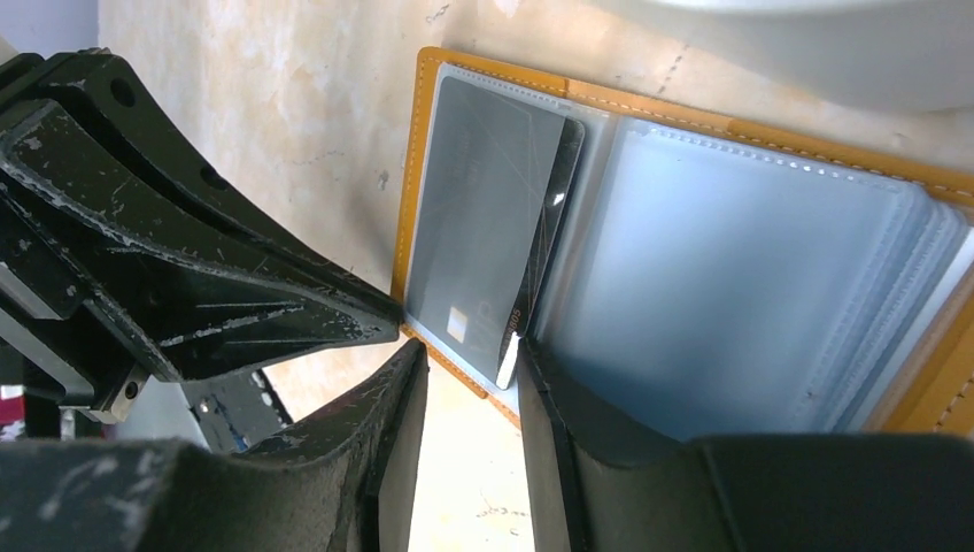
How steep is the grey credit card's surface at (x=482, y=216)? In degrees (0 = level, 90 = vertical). 2°
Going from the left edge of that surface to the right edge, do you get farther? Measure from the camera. no
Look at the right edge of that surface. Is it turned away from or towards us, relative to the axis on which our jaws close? towards us
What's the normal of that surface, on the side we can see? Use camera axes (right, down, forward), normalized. [-0.71, 0.10, -0.70]
